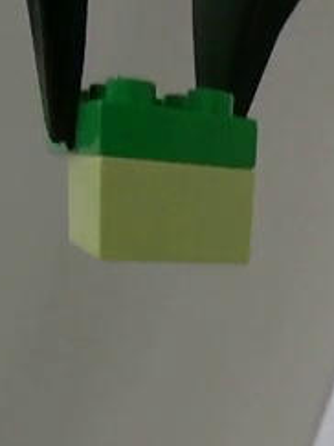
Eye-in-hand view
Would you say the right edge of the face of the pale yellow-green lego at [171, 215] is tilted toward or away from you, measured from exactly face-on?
away

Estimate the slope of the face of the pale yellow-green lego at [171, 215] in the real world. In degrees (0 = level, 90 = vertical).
86 deg

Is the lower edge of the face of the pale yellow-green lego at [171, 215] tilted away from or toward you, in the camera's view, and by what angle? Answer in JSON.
{"direction": "away", "degrees": 2}

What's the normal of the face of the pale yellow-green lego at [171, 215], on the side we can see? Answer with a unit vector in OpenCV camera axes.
(0.27, 0.05, -0.96)

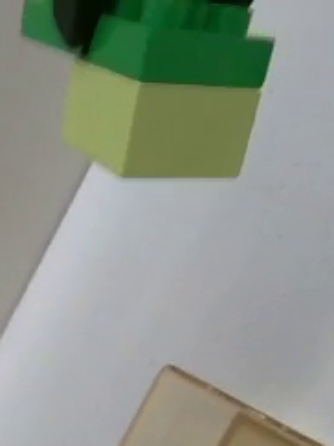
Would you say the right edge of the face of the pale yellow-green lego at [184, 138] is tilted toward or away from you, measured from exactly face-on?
away

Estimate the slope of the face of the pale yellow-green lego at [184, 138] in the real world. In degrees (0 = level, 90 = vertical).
90 deg

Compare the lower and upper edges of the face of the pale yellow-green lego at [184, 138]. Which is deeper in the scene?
lower

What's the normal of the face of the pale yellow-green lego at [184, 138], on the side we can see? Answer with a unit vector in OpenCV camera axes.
(0.51, 0.33, -0.79)

